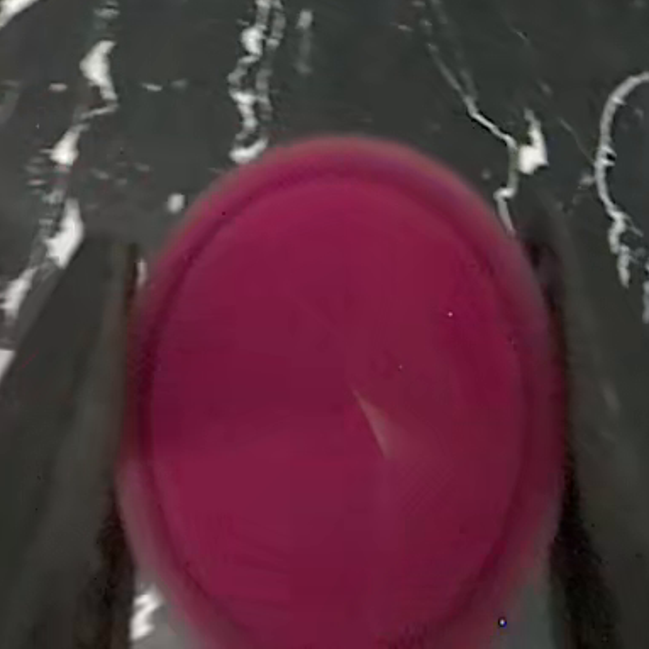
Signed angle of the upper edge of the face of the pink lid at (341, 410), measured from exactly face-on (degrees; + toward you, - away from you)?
5
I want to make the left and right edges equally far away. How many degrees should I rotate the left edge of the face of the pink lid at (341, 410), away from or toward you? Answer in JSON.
{"turn": "toward", "degrees": 6}
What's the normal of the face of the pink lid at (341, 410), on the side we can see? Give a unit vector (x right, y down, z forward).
(-0.11, 0.03, -0.99)
